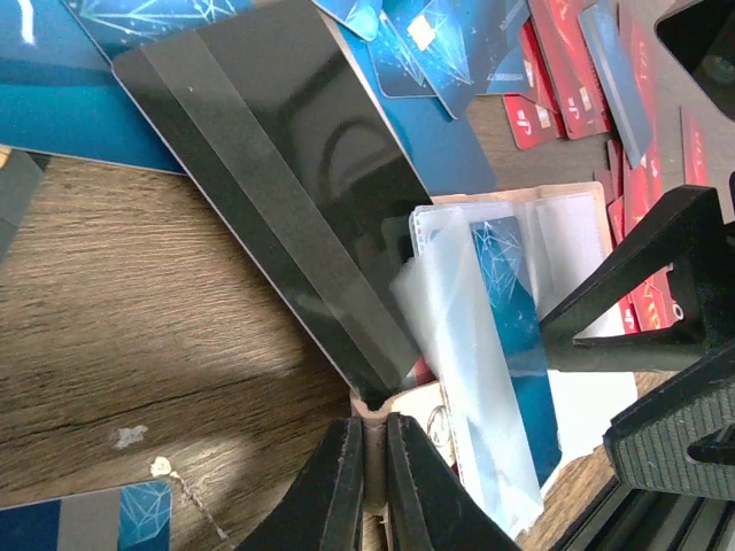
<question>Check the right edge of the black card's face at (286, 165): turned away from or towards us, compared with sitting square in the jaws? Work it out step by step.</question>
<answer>Normal (right, down, forward): x=0.60, y=-0.11, z=-0.79
Line between the fingertips: x=1.00, y=-0.01, z=-0.02
Result: Away</answer>
